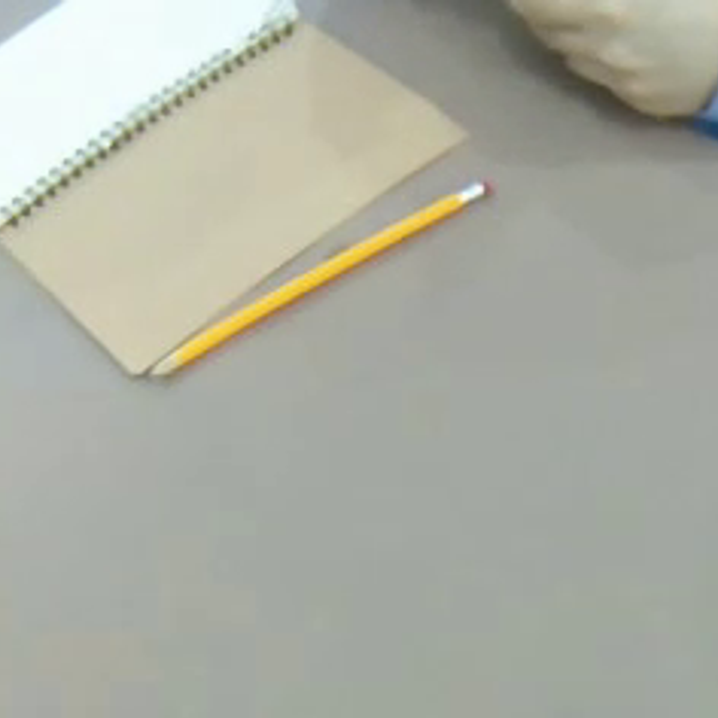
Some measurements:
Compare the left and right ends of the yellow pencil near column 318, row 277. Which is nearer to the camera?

left

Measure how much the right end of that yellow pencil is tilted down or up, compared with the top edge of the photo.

up by 29 deg

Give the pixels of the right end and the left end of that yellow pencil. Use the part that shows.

column 489, row 187 and column 152, row 375

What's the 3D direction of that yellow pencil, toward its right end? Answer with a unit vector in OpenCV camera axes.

(0.85, -0.50, 0.20)

